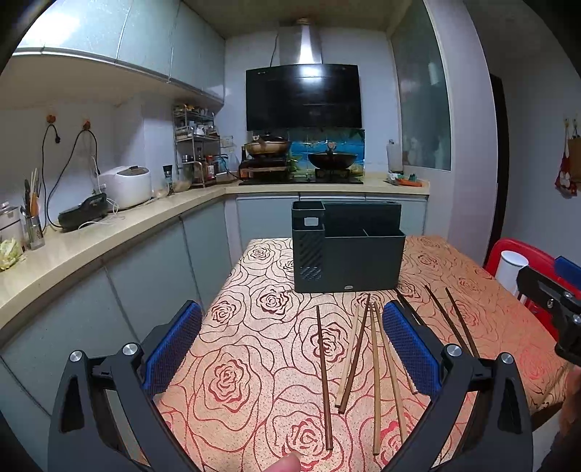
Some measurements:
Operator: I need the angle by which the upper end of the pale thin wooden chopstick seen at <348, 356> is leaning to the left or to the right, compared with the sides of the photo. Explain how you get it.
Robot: Ends: upper <357, 305>; lower <336, 407>
Result: 12 degrees right
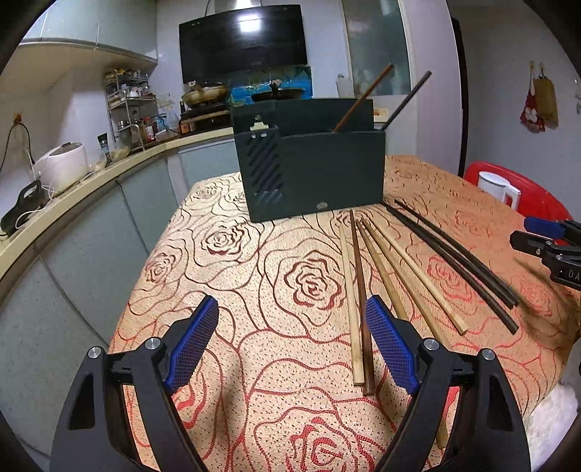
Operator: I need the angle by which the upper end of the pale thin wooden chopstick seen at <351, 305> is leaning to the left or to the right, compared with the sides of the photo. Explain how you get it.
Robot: Ends: upper <340, 225>; lower <358, 385>
Result: 7 degrees left
